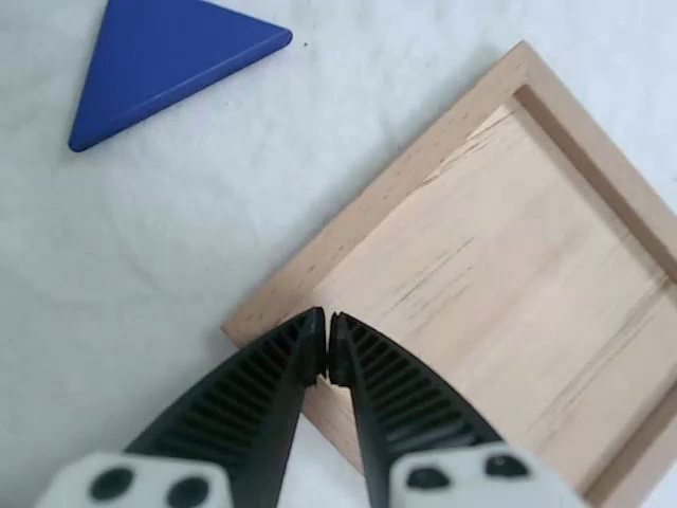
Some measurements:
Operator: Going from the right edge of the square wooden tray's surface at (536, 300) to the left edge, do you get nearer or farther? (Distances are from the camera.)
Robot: Nearer
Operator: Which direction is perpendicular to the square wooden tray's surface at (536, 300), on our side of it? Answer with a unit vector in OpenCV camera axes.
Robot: x=0.15, y=-0.03, z=-0.99
